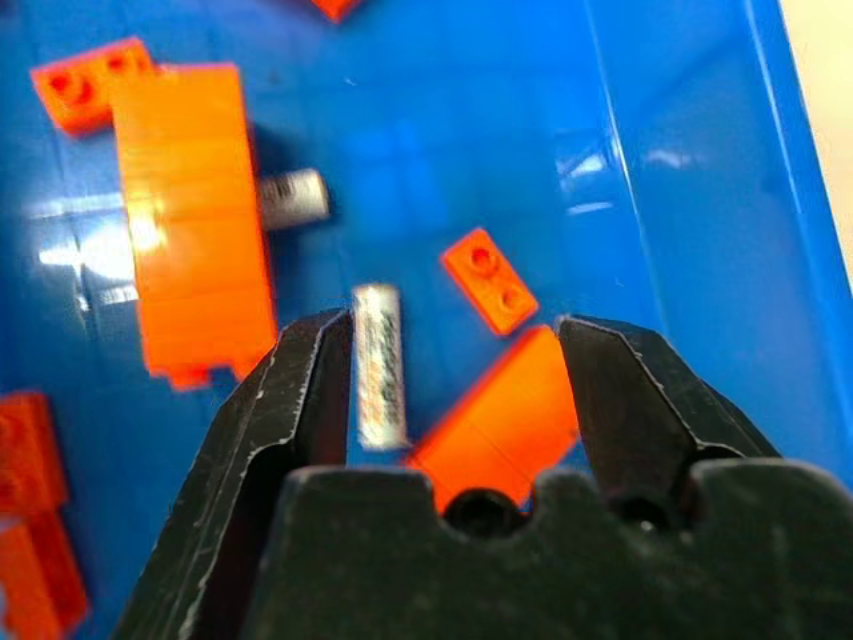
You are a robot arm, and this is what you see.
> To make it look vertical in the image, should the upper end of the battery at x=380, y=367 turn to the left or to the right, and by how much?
Turn it right by 1°
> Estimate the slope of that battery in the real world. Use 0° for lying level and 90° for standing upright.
2°
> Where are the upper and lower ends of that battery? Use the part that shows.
x=379, y=284 and x=381, y=451
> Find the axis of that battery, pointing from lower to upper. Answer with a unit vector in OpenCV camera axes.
(-0.02, -0.99, 0.13)
